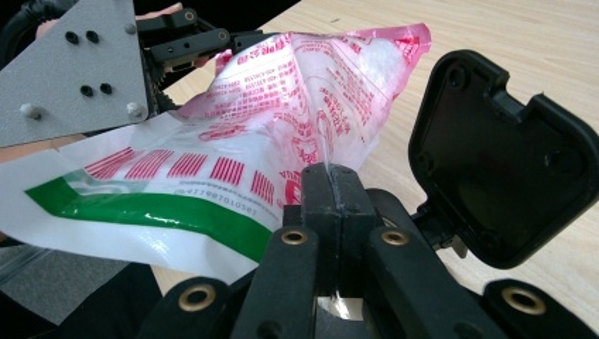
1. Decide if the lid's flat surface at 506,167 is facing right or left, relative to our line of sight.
left
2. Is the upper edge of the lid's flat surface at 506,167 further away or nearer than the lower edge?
nearer
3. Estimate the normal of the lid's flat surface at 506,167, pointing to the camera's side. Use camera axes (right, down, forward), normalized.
[-0.95, 0.26, -0.16]
